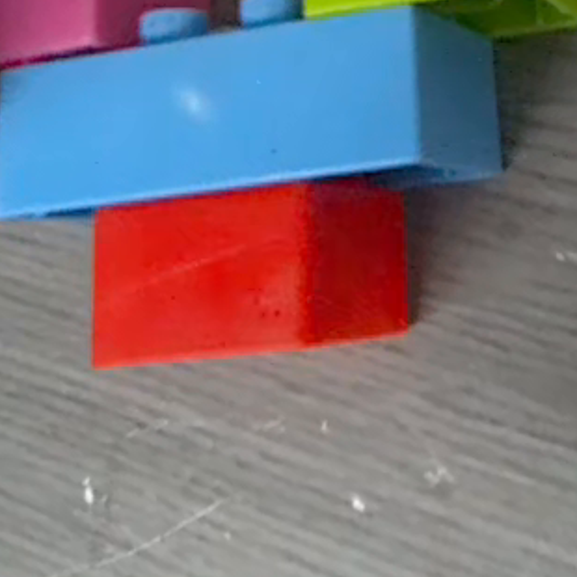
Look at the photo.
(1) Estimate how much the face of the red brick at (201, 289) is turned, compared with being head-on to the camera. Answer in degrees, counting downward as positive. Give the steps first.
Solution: Normal (right, down, forward): (-0.48, 0.06, -0.87)
Result: 4
